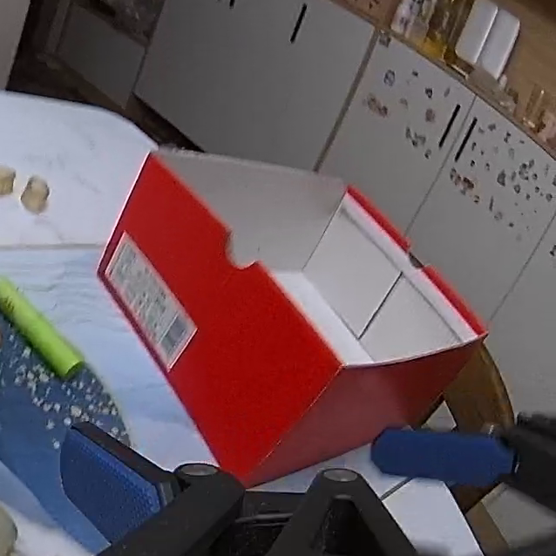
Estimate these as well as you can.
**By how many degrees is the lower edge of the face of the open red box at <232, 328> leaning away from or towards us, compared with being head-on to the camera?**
4° away

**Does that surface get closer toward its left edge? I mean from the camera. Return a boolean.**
false

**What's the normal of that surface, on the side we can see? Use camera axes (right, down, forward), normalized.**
[-0.61, 0.01, -0.80]

